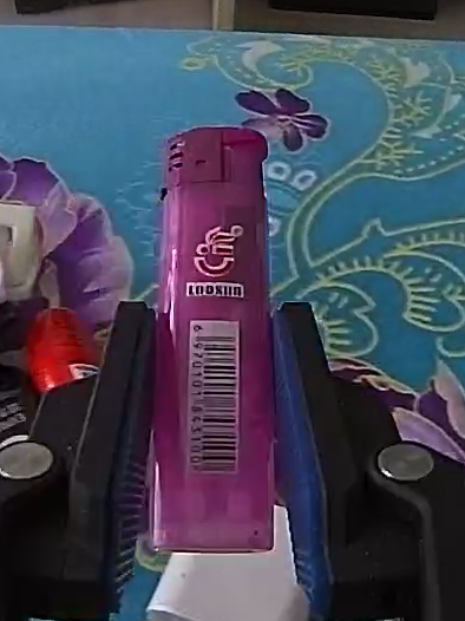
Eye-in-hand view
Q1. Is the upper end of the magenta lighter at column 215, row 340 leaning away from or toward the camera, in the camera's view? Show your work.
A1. Ends: upper column 212, row 128; lower column 217, row 551
Axis, lower to upper (right, down, forward): (-0.02, -0.89, 0.45)
Result: away from the camera

